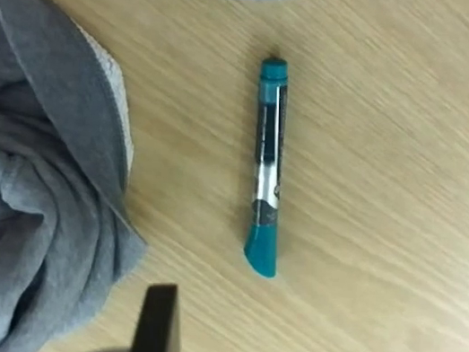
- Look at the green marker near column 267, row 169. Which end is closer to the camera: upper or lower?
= The upper end.
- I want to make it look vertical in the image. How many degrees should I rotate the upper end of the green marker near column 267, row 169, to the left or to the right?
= Turn it 4 deg to the left.
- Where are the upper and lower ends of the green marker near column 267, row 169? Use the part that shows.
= column 275, row 57 and column 259, row 276
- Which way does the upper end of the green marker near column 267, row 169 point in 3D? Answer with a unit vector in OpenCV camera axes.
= (0.04, -0.91, -0.41)
